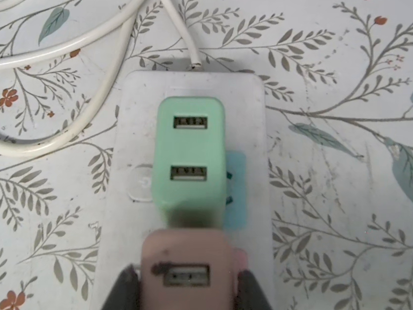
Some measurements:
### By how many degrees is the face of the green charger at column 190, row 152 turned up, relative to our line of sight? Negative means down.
20

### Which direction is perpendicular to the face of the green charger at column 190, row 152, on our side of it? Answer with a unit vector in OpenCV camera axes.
x=0.02, y=-0.33, z=-0.94

